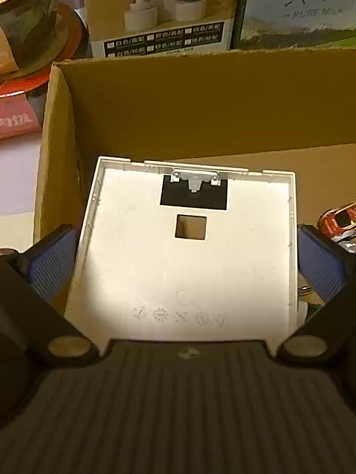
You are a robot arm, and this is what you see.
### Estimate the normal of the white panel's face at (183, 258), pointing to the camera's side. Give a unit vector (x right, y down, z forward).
(-0.03, -0.35, -0.94)

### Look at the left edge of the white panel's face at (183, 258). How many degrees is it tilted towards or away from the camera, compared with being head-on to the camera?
Away by 1 degree

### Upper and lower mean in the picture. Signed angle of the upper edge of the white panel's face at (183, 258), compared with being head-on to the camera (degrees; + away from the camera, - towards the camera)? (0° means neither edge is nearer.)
18

